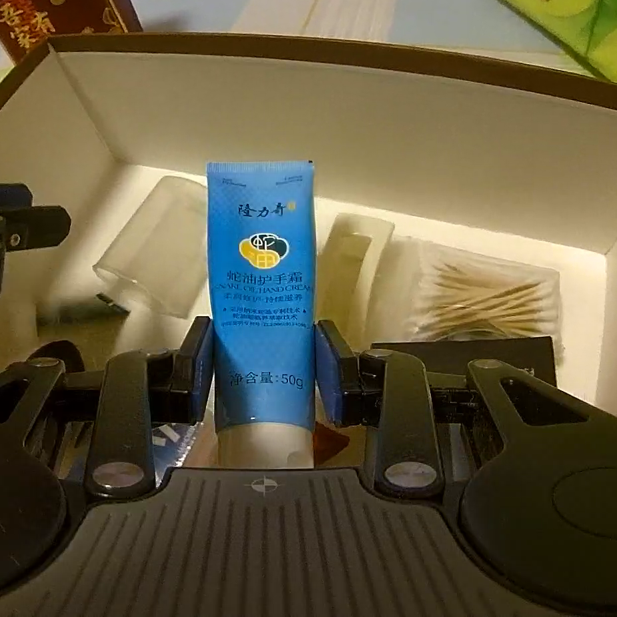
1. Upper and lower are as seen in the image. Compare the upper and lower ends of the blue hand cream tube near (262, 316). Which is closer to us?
Lower.
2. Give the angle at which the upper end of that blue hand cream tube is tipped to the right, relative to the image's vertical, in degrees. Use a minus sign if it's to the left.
-3
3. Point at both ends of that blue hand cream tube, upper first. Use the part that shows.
(253, 162) and (271, 469)
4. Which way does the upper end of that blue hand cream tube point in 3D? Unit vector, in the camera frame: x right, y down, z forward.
x=-0.09, y=-0.97, z=0.23
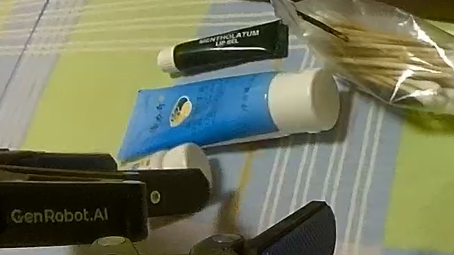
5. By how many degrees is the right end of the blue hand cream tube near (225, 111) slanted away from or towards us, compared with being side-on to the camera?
49 degrees towards.
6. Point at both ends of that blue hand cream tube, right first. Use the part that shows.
(339, 96) and (112, 126)
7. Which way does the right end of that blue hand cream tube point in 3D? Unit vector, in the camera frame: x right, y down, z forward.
x=0.69, y=-0.08, z=-0.72
